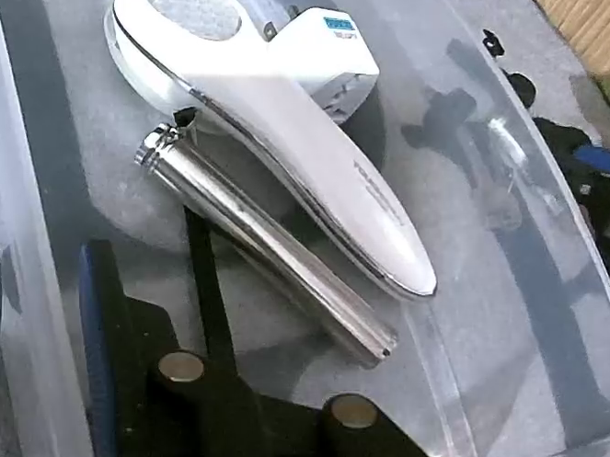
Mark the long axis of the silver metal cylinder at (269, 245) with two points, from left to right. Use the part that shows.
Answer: (147, 135) and (388, 355)
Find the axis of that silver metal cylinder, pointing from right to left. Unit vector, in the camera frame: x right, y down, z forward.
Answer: (-0.74, -0.65, -0.17)
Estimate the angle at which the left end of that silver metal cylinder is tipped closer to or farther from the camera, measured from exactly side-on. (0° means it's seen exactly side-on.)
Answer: Closer to the camera by 9 degrees
